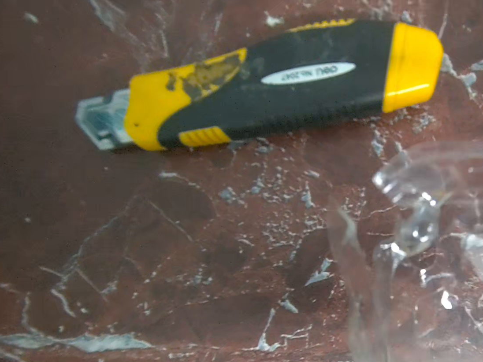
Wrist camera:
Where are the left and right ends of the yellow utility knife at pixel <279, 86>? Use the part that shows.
<83, 132> and <442, 48>
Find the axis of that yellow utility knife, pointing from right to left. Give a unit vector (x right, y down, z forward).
[-0.90, 0.26, 0.34]
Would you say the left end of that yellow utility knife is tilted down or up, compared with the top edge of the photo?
Down.
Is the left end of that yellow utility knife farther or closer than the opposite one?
Farther.
